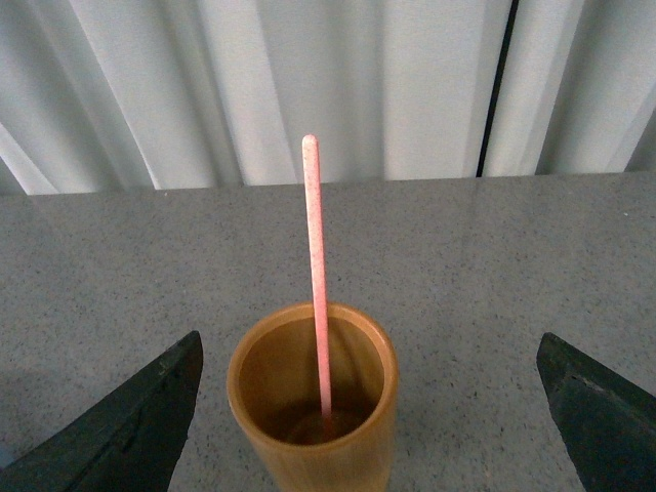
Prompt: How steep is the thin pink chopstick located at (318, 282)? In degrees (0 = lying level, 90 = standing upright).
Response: 65 deg

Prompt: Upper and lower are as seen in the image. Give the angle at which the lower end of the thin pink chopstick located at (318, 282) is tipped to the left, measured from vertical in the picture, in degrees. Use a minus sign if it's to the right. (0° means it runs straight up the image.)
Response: -4

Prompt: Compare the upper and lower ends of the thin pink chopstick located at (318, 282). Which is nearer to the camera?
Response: Upper

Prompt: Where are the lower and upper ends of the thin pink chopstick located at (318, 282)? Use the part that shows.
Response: (328, 437) and (309, 134)

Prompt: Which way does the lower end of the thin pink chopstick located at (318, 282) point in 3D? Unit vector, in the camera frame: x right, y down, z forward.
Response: x=0.05, y=0.96, z=0.29

